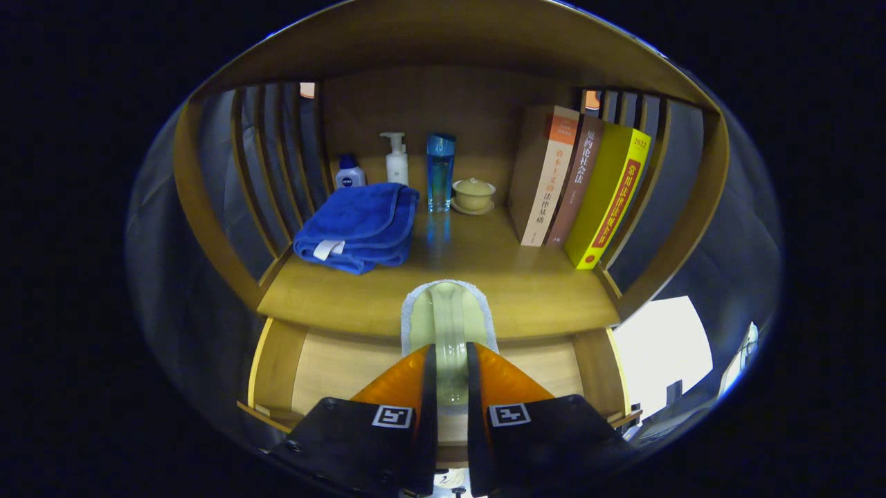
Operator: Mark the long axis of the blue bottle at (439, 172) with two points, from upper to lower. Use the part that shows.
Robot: (441, 133) and (438, 212)
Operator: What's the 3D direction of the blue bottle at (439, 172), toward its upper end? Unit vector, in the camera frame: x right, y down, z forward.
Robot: [0.04, -0.71, -0.70]
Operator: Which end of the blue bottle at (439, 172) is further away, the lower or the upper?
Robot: the lower end
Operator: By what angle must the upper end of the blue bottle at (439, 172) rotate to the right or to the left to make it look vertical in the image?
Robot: turn it to the left by 3 degrees
